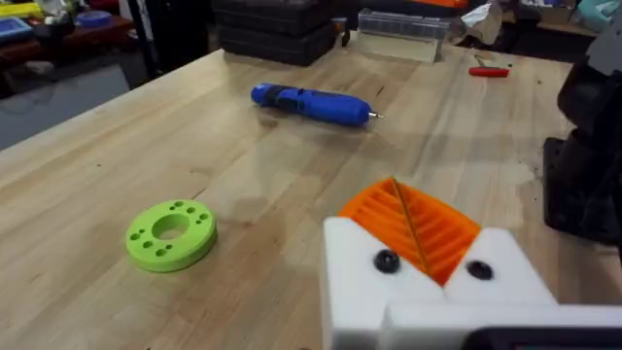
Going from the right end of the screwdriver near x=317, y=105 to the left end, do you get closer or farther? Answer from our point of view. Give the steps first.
Ends: left x=251, y=90; right x=382, y=119
Axis, right to left (right, down, forward): x=-0.90, y=-0.27, z=0.35
Result: Farther.
